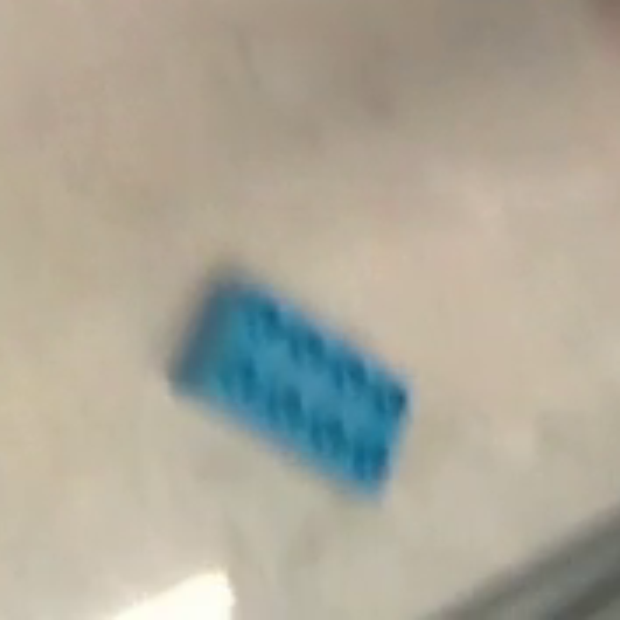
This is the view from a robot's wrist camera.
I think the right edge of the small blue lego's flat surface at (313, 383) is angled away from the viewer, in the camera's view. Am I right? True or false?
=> True.
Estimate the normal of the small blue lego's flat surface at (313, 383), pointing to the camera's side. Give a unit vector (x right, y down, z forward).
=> x=0.57, y=-0.07, z=-0.82
